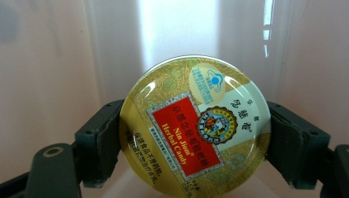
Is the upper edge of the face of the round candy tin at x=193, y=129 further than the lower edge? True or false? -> False.
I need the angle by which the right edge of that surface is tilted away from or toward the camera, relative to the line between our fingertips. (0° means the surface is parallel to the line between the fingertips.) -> Toward by 3°.
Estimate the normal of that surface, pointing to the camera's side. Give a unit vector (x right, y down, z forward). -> x=-0.04, y=0.21, z=-0.98
